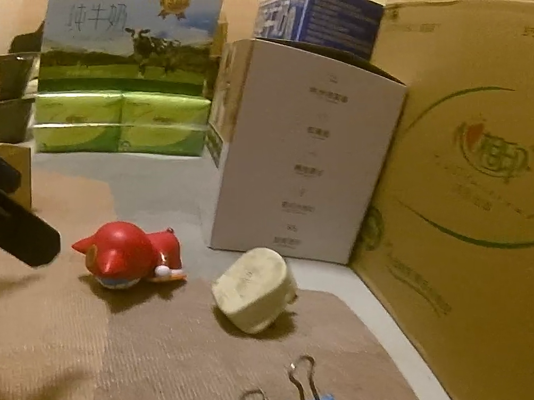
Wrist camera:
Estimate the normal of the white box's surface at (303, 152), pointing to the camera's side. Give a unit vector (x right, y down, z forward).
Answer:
[0.22, 0.34, -0.91]
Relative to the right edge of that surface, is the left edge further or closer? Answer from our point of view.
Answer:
closer
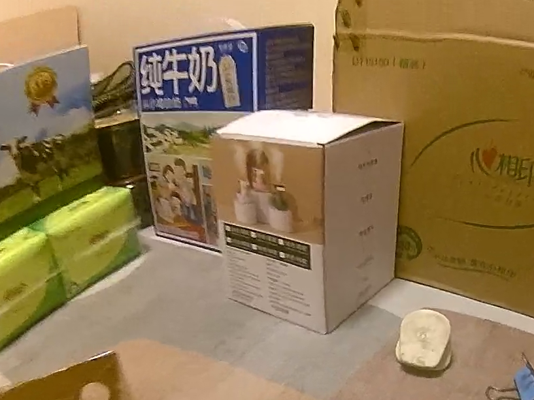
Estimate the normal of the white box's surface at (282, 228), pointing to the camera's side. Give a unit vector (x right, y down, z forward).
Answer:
[-0.66, 0.30, -0.69]
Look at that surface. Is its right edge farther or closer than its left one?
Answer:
closer
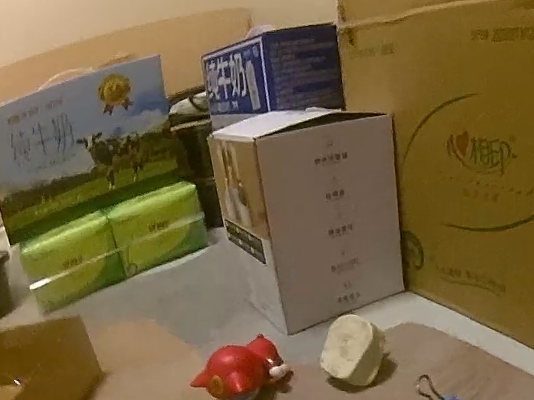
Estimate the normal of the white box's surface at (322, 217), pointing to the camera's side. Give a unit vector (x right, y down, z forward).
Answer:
[0.37, 0.15, -0.92]
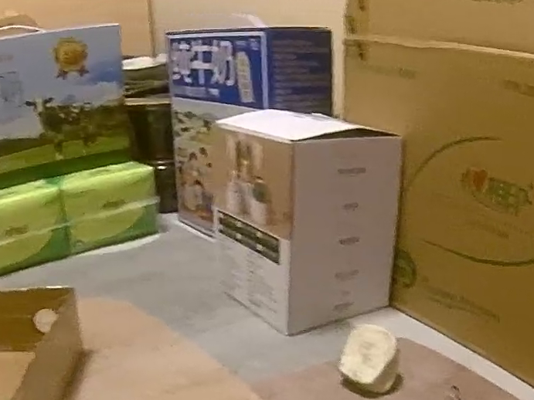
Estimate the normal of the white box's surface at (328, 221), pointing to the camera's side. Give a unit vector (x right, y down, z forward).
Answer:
[0.56, 0.22, -0.79]
